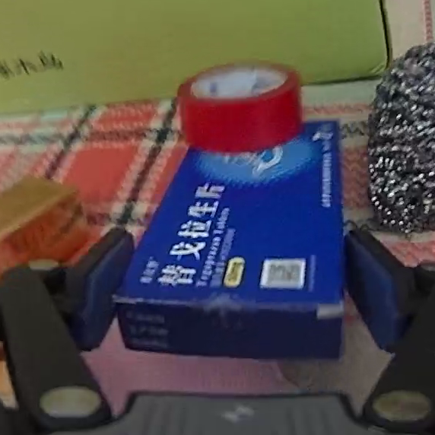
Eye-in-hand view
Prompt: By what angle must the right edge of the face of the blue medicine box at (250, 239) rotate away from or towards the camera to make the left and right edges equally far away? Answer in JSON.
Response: {"turn": "away", "degrees": 5}

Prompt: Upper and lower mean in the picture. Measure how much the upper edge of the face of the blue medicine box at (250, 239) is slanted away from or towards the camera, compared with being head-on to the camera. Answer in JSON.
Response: {"direction": "away", "degrees": 52}

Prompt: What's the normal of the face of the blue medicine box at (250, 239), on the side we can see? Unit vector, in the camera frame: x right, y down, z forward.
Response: x=-0.09, y=-0.81, z=-0.58

